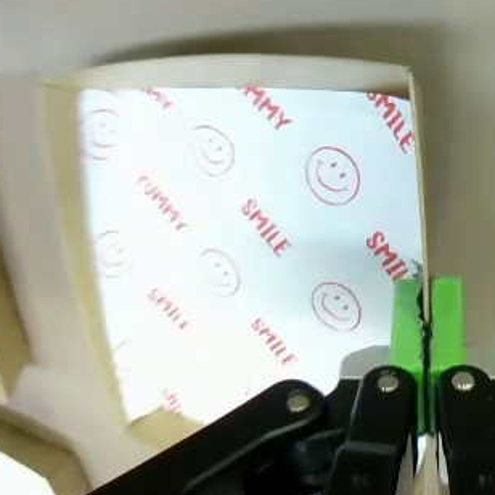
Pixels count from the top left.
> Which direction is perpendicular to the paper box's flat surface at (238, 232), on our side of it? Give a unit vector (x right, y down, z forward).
[-0.47, 0.38, -0.79]
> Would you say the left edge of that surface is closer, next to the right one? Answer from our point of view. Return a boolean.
False
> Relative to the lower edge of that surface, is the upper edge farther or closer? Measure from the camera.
Closer
